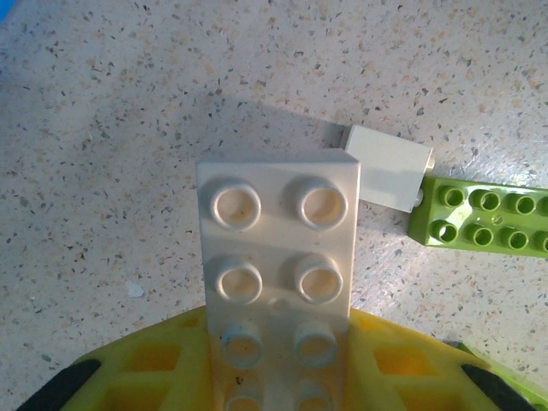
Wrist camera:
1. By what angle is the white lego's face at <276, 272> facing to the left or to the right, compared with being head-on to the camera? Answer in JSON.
{"direction": "right", "degrees": 4}
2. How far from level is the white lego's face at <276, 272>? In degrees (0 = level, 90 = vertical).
6°
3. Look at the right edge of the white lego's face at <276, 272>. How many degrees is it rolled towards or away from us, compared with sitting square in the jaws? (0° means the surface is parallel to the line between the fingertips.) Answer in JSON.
{"direction": "away", "degrees": 4}
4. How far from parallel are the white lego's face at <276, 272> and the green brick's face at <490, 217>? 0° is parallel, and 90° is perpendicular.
7°
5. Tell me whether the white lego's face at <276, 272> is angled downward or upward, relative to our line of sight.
down
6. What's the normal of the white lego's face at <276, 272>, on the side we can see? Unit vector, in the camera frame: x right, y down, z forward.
[0.05, 0.25, -0.97]
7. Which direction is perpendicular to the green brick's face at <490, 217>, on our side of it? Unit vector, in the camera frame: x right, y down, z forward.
[0.01, 0.14, -0.99]
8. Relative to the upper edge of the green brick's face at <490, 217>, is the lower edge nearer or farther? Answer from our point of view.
farther
